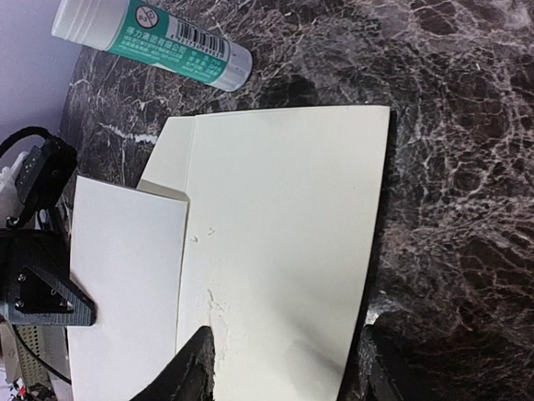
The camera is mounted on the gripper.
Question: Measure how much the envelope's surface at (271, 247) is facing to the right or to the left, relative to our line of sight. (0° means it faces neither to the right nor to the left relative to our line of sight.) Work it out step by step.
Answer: Normal (right, down, forward): (-0.67, -0.07, -0.74)
Result: To the left by 41 degrees

